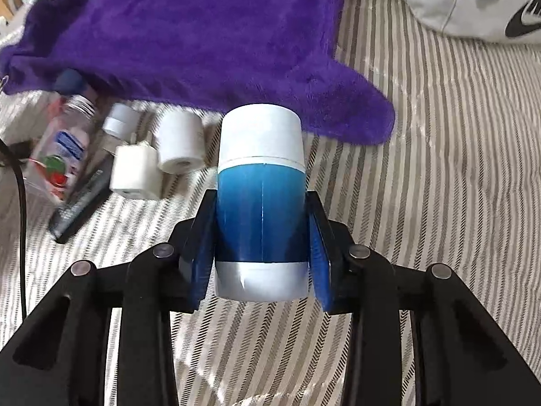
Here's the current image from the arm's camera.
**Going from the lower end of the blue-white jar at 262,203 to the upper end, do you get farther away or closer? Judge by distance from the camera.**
Farther away

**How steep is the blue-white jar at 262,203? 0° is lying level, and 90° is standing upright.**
2 degrees

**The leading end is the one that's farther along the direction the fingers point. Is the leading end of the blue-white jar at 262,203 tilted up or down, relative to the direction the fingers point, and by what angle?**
Up by 50 degrees

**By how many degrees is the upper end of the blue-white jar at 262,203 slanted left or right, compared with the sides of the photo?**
Right by 2 degrees

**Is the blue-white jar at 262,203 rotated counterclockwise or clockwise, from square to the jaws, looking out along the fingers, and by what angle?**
Clockwise by 2 degrees

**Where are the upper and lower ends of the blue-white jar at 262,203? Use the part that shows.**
264,104 and 259,301

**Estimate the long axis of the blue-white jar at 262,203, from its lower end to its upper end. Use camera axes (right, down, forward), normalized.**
x=0.02, y=-0.99, z=0.16

